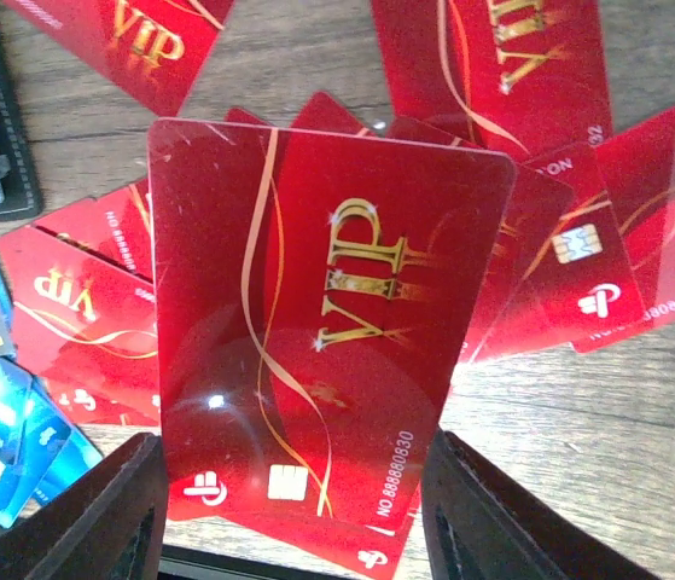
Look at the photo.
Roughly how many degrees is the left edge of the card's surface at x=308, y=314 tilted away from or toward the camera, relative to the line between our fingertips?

away by 3°

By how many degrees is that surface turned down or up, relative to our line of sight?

down by 28°

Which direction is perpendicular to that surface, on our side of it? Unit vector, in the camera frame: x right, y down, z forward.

(0.03, 0.42, -0.91)

